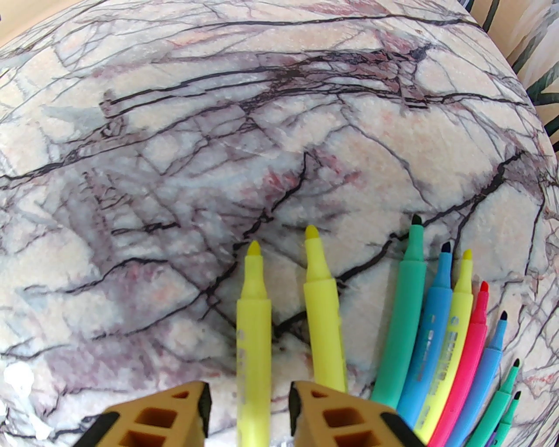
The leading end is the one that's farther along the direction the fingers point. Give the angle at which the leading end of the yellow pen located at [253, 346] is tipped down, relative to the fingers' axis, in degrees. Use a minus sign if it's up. -46
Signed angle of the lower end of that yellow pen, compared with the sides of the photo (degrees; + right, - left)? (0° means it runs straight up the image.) 0
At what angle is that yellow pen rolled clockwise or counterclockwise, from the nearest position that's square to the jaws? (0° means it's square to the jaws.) Clockwise by 1 degree
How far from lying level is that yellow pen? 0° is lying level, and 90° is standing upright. 3 degrees
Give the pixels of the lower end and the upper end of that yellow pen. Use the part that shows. [252, 446] and [254, 241]
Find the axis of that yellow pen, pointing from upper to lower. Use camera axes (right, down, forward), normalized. x=0.02, y=0.96, z=-0.29
